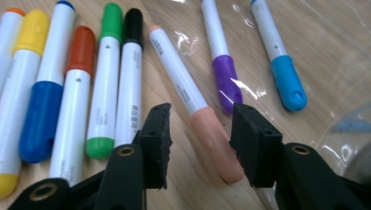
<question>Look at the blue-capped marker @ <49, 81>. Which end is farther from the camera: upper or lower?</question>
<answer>the upper end</answer>
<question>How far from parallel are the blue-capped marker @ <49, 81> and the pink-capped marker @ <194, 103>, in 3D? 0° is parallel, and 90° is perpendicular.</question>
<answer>17 degrees</answer>
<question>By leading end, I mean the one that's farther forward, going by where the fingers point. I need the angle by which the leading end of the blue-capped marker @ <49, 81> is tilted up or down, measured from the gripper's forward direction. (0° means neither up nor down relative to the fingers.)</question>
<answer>42 degrees up</answer>
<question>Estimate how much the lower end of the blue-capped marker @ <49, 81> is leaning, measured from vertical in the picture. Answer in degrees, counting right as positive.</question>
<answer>-13</answer>
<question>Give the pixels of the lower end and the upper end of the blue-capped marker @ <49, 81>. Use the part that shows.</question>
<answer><30, 163> and <68, 2></answer>
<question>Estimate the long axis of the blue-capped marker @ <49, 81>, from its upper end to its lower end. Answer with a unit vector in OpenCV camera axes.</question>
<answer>[0.17, 0.85, -0.50]</answer>
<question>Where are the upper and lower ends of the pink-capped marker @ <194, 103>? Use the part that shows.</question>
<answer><152, 26> and <237, 181></answer>
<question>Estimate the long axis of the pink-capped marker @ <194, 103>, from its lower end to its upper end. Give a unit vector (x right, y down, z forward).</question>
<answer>[-0.43, -0.82, 0.37]</answer>
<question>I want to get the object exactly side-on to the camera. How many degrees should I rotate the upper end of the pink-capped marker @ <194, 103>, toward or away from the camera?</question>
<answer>turn it 25 degrees toward the camera</answer>
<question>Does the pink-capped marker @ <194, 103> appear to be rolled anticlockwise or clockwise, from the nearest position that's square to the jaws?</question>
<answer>anticlockwise</answer>
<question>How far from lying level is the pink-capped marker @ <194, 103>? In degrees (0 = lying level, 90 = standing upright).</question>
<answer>2 degrees</answer>
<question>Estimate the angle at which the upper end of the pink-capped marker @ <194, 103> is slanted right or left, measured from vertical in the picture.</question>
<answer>29 degrees left</answer>
